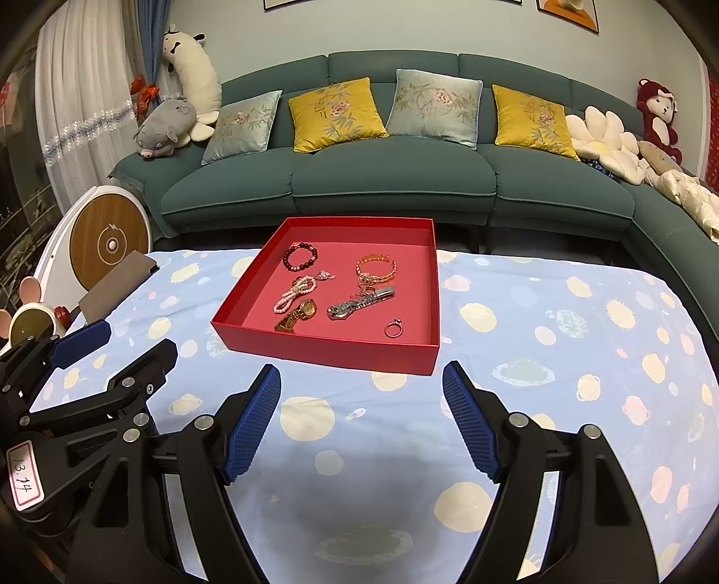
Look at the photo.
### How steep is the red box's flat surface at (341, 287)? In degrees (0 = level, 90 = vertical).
1°.

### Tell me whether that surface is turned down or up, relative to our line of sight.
Up.

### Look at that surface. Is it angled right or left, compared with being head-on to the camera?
Left.

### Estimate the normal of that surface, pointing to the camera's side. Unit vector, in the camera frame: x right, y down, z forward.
x=-0.08, y=-0.73, z=-0.68

